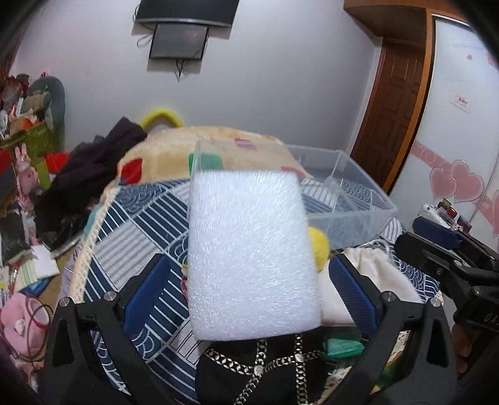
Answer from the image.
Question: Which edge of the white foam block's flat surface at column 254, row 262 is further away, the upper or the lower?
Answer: upper

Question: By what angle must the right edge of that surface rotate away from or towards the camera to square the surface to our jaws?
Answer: turn it towards the camera by 7 degrees

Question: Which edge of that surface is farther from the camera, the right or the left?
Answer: right

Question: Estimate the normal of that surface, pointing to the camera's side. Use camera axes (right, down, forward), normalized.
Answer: x=0.13, y=-0.51, z=-0.85

